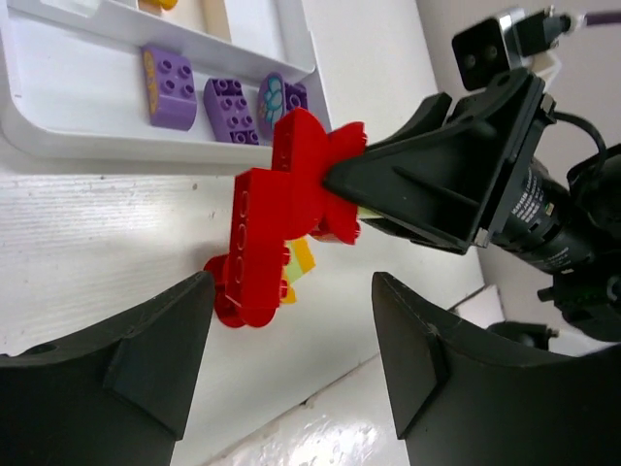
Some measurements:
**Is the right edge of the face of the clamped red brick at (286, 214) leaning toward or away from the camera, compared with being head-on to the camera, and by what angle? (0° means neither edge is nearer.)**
away from the camera by 23°

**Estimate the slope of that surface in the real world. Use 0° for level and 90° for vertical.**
24°

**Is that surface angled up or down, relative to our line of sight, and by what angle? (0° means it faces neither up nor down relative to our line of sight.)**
down by 1°

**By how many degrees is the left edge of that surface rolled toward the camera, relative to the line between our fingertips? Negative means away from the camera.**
27

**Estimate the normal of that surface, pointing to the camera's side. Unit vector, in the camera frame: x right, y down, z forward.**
x=0.44, y=0.05, z=-0.89

